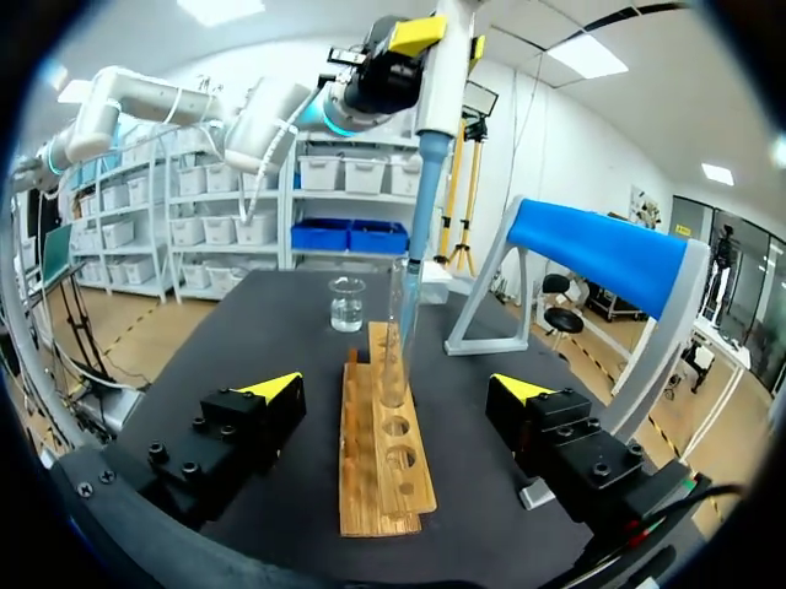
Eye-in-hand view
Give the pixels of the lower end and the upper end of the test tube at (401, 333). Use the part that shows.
(392, 408) and (410, 258)

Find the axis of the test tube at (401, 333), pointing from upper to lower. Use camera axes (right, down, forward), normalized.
(-0.09, 0.93, 0.34)

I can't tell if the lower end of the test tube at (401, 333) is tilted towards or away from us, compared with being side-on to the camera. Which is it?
away

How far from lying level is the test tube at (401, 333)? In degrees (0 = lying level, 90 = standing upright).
86 deg

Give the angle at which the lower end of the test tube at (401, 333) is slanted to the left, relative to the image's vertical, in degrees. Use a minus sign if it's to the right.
7

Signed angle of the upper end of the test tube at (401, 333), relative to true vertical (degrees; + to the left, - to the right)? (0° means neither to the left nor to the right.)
0

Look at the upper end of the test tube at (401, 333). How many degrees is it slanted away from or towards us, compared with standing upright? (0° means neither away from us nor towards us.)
4 deg away

